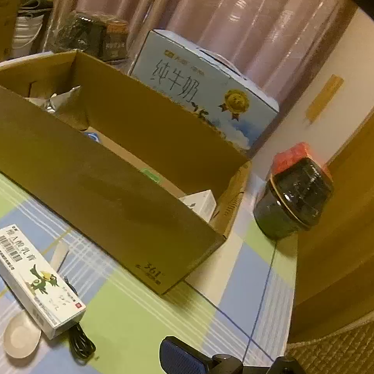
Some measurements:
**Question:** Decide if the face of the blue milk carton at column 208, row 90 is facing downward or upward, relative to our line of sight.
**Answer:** Downward.

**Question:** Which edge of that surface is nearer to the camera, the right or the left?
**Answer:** The right edge.

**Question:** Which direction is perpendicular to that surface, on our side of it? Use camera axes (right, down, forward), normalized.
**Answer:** [-0.29, 0.44, -0.85]

